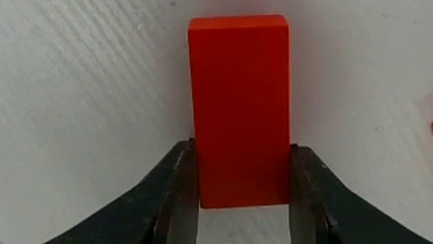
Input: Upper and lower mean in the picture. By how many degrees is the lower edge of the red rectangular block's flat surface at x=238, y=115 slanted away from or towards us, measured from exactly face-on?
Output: 21° away from us
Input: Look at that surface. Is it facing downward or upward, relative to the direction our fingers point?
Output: Upward
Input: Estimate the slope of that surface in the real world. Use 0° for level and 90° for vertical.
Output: 2°
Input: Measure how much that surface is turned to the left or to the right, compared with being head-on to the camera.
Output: 3° to the right
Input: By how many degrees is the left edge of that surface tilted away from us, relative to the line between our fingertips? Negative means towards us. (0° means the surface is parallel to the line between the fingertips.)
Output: -4
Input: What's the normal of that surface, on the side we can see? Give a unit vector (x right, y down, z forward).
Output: [0.01, 0.37, -0.93]
